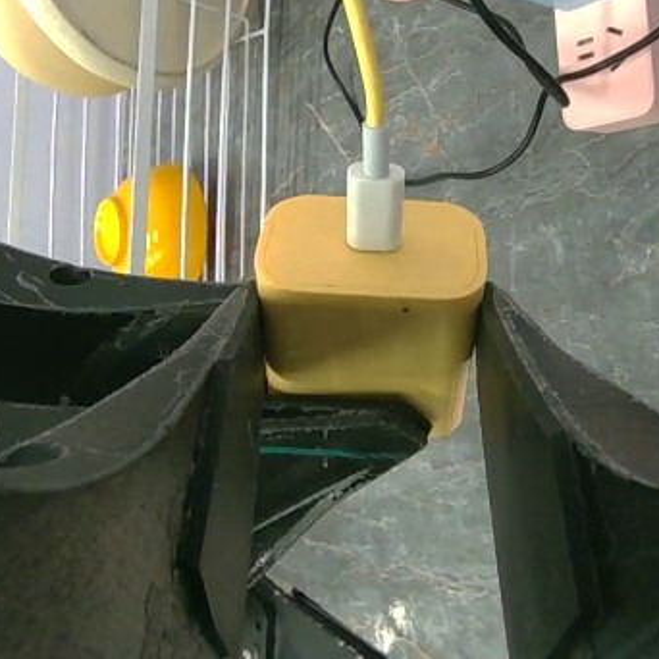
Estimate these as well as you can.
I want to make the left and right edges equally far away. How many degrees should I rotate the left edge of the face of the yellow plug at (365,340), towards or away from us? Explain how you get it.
Normal (right, down, forward): (-0.09, 0.71, -0.70)
Result: Turn it towards us by 5°
